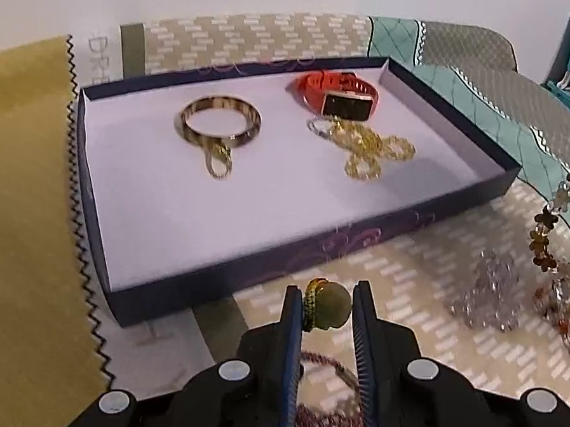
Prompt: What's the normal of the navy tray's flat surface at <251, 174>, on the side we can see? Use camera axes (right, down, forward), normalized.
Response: [0.14, -0.67, -0.73]

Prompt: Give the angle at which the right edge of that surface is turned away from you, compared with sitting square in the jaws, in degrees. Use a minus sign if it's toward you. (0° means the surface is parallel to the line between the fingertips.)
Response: 11

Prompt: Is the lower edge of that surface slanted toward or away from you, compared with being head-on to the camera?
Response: toward

